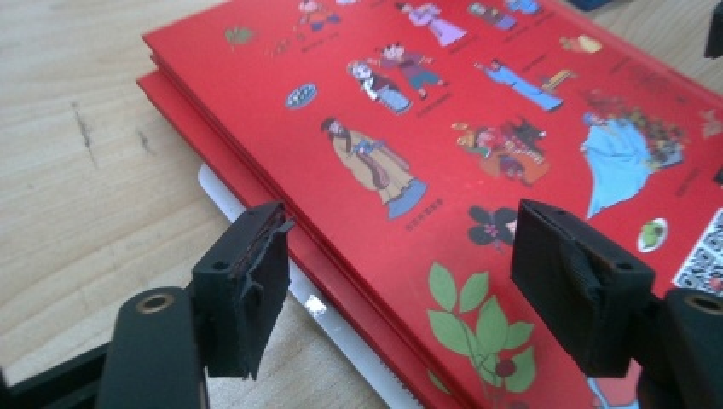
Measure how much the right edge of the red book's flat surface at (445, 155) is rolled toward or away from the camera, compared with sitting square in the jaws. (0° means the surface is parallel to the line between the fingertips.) 5° away
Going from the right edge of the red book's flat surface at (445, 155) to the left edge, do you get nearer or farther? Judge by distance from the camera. Nearer
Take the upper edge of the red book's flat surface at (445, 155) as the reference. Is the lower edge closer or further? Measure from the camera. Closer
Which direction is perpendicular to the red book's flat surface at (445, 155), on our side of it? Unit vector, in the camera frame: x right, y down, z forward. (0.08, -0.49, -0.87)
